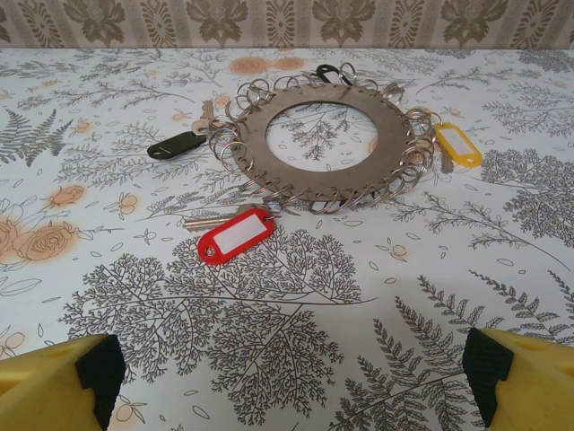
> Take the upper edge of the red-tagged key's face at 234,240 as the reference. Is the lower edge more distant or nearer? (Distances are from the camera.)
Nearer.
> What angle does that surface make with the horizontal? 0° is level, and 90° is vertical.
8 degrees.
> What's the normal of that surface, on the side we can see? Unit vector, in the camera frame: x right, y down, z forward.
x=0.05, y=-0.55, z=-0.83
